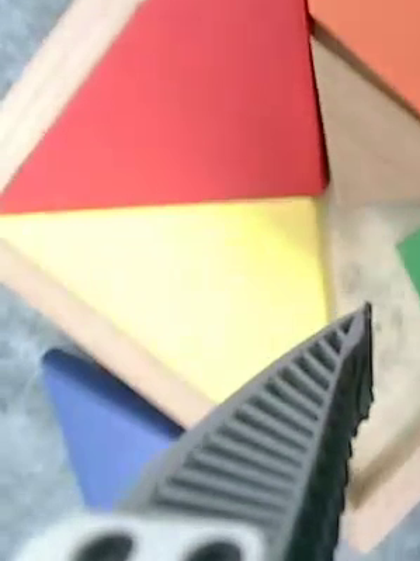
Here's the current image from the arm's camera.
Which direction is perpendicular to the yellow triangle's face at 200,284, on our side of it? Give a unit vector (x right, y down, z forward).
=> (-0.33, 0.37, -0.87)
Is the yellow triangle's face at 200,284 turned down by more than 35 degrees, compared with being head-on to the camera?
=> no
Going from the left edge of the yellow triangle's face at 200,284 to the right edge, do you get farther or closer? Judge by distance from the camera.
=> closer
